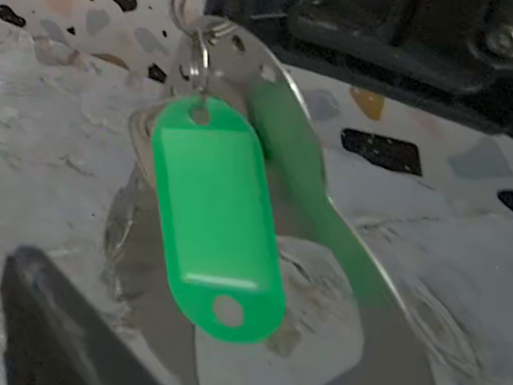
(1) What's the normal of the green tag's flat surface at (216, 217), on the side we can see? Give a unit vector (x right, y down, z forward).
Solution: (0.24, -0.22, -0.95)
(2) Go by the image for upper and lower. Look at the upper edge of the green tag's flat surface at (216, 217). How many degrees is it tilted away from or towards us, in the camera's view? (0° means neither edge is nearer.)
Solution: Away from us by 11 degrees.
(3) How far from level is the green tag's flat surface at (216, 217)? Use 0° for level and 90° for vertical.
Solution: 39 degrees.
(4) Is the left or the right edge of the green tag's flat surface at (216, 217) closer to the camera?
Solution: The left edge.
